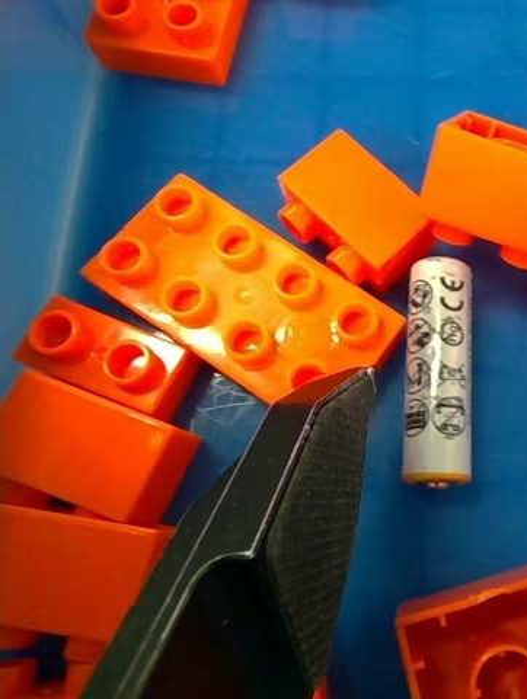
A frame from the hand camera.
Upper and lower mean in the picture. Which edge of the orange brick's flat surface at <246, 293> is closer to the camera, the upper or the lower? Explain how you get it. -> Normal (right, down, forward): [-0.18, -0.28, -0.94]
Result: lower
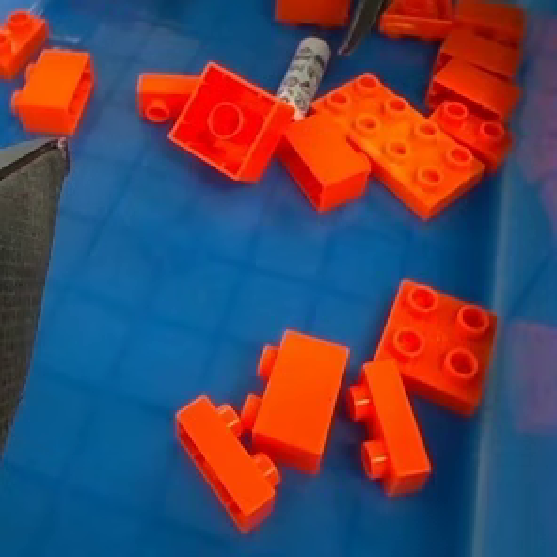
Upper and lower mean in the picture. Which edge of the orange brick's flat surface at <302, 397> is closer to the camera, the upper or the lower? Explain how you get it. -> Normal (right, down, forward): [0.06, -0.53, -0.85]
Result: lower
